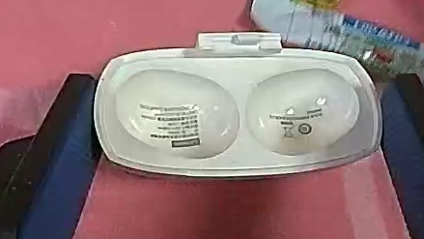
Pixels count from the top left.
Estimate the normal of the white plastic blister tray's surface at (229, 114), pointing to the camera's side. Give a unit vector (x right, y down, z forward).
[0.06, 0.06, -1.00]
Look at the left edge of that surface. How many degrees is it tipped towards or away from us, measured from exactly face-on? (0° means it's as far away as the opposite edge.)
towards us by 5°
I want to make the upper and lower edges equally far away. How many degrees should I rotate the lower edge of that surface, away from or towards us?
turn it towards us by 3°
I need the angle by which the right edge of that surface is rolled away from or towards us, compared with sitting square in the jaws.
away from us by 5°
